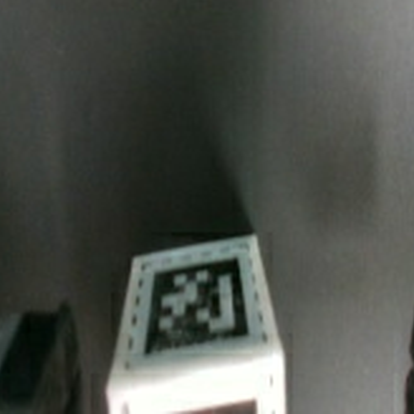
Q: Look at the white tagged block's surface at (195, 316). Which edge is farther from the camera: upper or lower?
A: upper
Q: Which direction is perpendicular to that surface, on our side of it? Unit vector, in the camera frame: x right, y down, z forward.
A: x=-0.08, y=-0.93, z=-0.35
